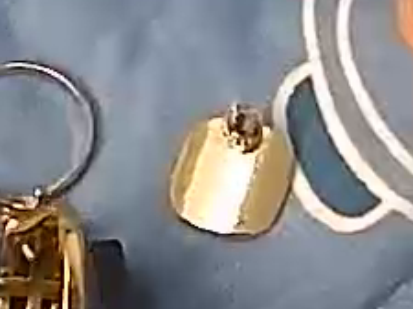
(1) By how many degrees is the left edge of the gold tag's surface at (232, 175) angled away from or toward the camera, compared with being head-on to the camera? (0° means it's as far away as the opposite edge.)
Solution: 5° away from the camera
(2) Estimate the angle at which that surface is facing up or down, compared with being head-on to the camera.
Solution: 28° up
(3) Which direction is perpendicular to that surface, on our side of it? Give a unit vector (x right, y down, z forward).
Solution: [-0.10, -0.49, -0.87]
